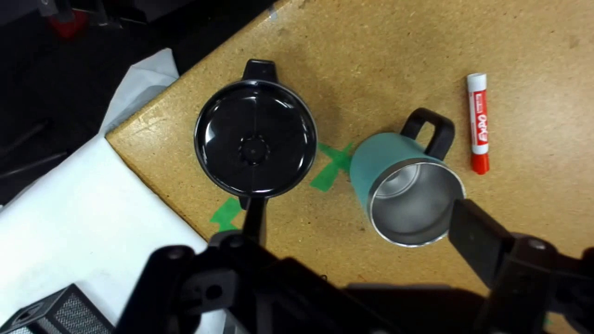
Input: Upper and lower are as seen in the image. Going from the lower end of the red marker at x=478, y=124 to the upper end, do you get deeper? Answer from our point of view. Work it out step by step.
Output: Ends: upper x=476, y=73; lower x=481, y=174
Axis, lower to upper (right, down, forward): (-0.25, -0.90, -0.35)
Result: No
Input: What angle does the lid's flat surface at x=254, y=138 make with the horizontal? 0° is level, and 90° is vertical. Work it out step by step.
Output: Normal (right, down, forward): (0.07, 0.31, -0.95)
Up: (0.03, 0.35, -0.93)
Result: 4 deg
